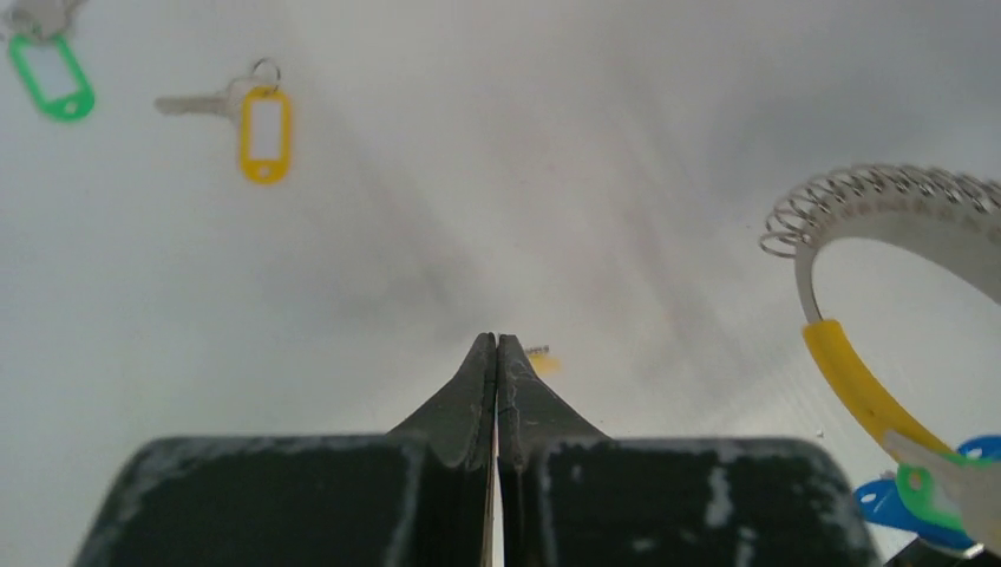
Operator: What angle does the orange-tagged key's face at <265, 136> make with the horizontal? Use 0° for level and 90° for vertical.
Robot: 0°
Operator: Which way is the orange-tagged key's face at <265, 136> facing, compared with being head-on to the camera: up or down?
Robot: up
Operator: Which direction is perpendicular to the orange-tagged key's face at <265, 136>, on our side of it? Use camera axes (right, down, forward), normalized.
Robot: x=0.14, y=-0.17, z=-0.97
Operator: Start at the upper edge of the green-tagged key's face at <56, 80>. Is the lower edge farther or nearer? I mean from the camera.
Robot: nearer
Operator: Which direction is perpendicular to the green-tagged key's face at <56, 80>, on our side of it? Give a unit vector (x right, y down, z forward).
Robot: x=0.14, y=-0.18, z=-0.97
